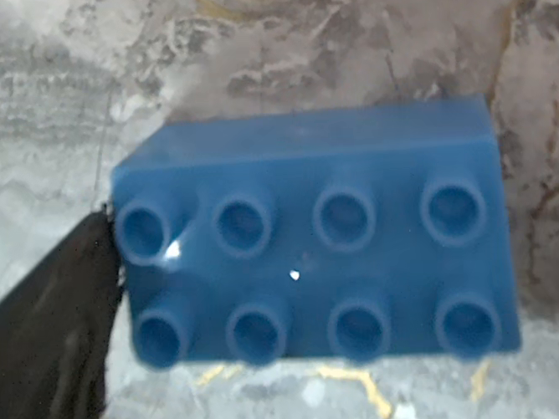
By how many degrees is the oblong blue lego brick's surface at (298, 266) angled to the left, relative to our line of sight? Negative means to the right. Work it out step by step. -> Normal (right, down, forward): [-0.21, 0.45, -0.87]
Result: 12
